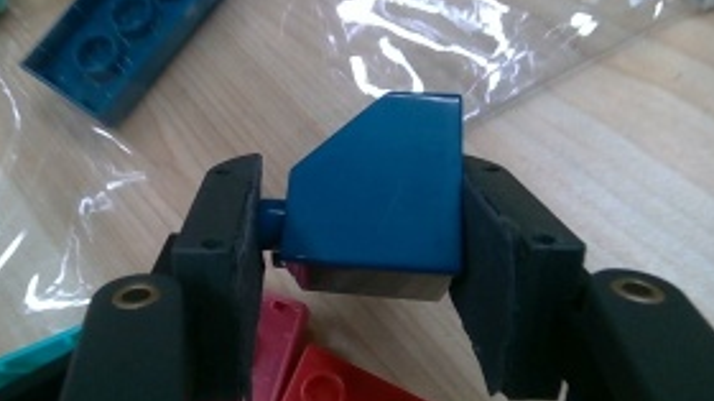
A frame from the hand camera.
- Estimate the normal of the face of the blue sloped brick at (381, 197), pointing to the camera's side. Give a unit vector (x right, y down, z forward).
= [0.00, -0.25, -0.97]
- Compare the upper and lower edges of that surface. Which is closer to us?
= lower
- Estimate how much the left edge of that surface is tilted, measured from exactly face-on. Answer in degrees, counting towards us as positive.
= 2
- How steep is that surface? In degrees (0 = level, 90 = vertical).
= 3 degrees
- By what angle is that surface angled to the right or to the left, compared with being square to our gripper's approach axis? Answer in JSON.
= {"direction": "left", "degrees": 7}
